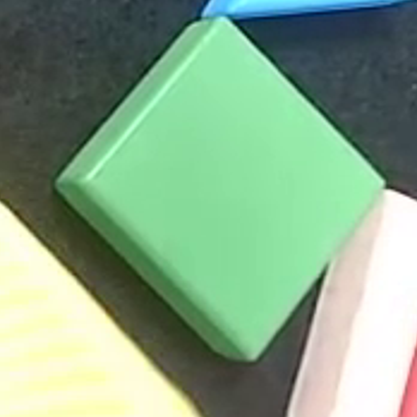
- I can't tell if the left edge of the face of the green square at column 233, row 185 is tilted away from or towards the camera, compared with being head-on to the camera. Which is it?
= towards
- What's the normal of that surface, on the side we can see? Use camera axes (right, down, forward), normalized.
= x=0.53, y=-0.01, z=-0.85
